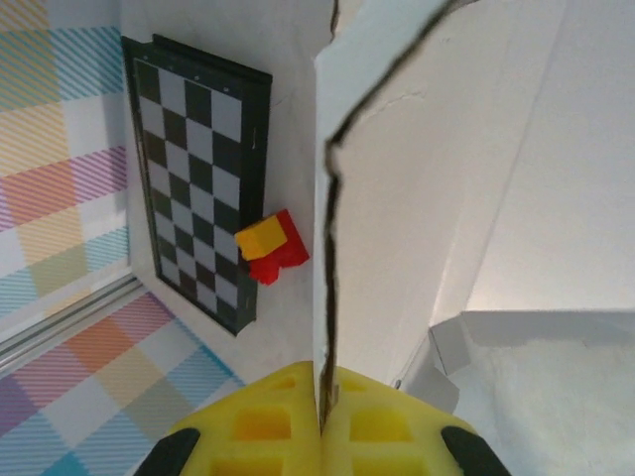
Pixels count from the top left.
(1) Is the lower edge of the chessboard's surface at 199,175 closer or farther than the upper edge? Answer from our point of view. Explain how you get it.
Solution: Normal (right, down, forward): (-0.57, 0.43, -0.70)
Result: farther
